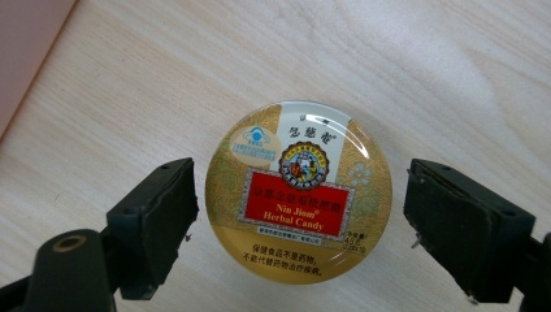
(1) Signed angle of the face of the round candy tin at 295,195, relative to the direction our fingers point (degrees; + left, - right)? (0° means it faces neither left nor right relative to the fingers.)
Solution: 3
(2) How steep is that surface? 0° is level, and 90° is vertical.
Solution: 1 degree
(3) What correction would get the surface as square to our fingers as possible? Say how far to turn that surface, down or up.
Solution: Turn it down by 13 degrees
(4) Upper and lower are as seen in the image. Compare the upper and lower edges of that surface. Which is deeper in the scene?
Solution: The lower edge
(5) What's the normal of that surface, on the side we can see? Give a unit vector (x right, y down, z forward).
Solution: [-0.05, 0.09, -1.00]
